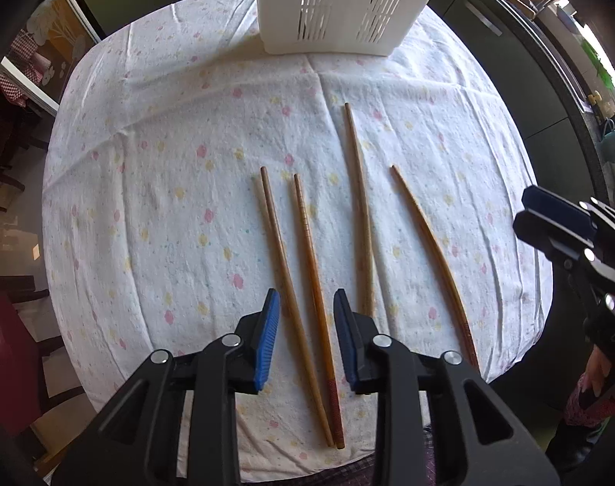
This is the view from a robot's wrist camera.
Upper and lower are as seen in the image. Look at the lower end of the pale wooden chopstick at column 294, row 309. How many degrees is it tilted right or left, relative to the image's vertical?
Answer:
Right by 14°
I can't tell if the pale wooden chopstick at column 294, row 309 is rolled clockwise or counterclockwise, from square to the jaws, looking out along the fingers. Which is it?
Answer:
Counterclockwise
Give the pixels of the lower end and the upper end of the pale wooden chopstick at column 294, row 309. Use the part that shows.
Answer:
column 331, row 447 and column 262, row 166
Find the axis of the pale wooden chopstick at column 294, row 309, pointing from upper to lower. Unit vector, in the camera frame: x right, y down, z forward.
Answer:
x=0.22, y=0.97, z=-0.03
